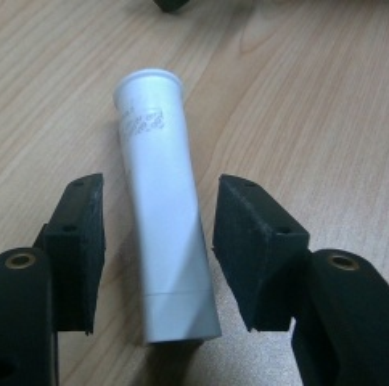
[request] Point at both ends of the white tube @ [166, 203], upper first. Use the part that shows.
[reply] [146, 69] and [187, 341]
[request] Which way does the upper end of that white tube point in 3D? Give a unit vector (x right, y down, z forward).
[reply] [-0.17, -0.92, 0.35]
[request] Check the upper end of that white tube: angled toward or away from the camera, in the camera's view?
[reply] Away
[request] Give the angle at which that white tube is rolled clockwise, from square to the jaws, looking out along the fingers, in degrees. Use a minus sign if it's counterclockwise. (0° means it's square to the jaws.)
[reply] -8
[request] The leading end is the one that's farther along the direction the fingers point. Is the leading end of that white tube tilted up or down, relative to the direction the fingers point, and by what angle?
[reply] Up by 50 degrees
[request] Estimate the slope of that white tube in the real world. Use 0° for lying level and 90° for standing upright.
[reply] 6 degrees
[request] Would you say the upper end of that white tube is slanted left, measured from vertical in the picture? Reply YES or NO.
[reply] YES
